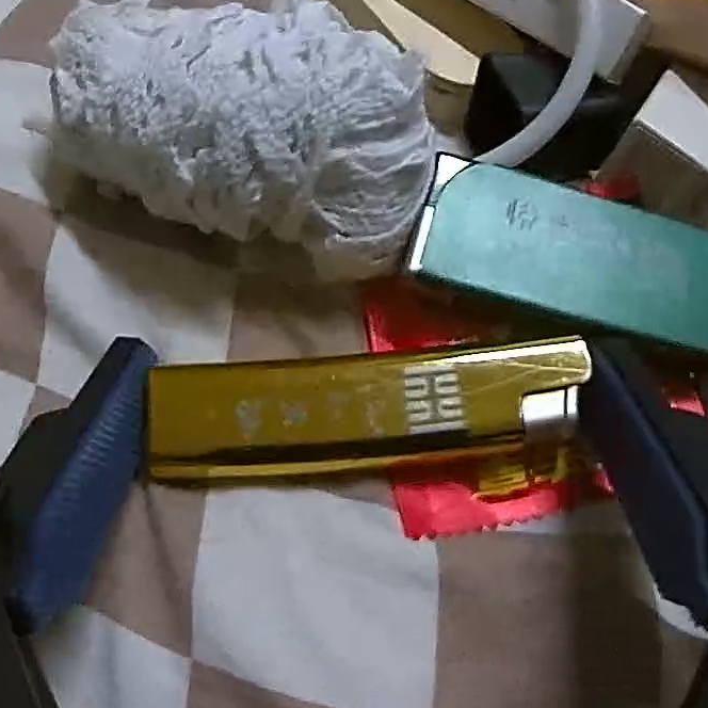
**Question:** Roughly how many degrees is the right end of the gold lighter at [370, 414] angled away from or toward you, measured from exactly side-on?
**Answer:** 3° away from me.

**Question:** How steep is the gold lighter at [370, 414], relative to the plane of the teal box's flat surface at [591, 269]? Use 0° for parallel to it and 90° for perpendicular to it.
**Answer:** 2°.

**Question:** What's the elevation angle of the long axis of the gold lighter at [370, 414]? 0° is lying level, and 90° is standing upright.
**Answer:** 5°.

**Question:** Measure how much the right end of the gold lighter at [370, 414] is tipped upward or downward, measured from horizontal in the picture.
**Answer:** 5° upward.

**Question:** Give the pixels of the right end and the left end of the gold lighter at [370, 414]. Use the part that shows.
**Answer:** [594, 384] and [144, 426]

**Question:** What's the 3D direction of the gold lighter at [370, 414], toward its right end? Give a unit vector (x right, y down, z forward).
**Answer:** x=1.00, y=-0.09, z=0.03

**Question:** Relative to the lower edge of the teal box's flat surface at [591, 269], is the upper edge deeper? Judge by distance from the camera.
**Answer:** Yes.

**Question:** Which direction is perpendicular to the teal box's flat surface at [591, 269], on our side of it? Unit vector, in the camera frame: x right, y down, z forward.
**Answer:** x=0.04, y=-0.22, z=-0.97

